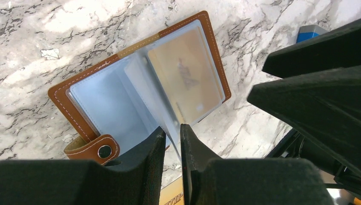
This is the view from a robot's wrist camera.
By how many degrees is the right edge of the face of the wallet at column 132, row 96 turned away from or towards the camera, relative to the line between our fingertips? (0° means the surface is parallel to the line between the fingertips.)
away from the camera by 36°
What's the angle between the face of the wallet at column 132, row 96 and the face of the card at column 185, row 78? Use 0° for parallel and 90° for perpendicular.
8°
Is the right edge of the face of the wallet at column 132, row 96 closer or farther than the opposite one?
farther
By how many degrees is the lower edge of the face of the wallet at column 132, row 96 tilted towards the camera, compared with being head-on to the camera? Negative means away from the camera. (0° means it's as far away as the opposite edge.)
-5
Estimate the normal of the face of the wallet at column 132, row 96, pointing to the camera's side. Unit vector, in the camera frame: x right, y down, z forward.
[0.59, 0.11, -0.80]
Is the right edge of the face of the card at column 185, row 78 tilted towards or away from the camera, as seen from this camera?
away from the camera
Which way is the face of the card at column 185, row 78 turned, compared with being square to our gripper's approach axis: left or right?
right
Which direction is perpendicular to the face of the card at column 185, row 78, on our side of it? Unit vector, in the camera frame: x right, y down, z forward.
[0.49, 0.21, -0.84]
